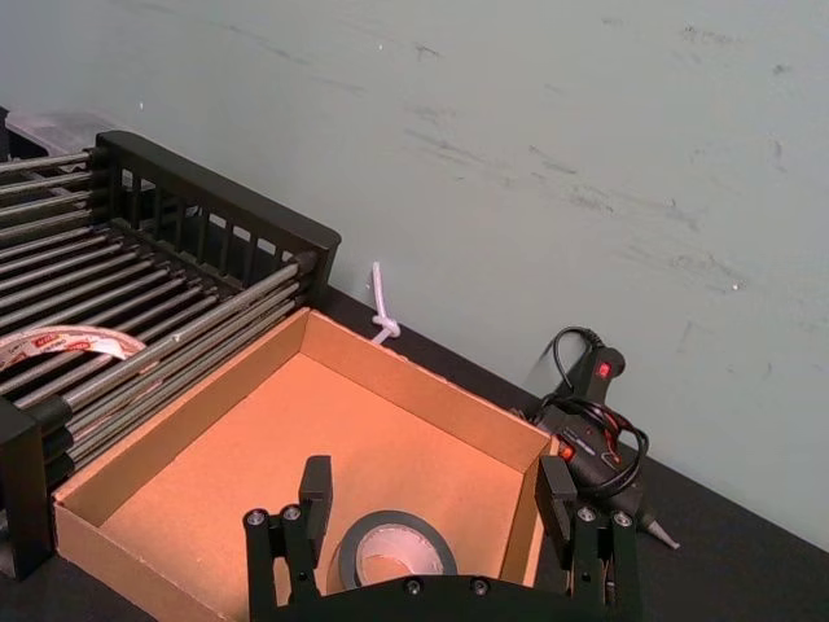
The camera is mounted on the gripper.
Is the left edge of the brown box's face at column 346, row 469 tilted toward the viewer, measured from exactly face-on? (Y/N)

Y

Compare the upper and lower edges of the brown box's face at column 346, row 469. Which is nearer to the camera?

Lower.

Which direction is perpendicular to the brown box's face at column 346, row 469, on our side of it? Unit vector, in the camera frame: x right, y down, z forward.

x=0.31, y=-0.81, z=-0.51

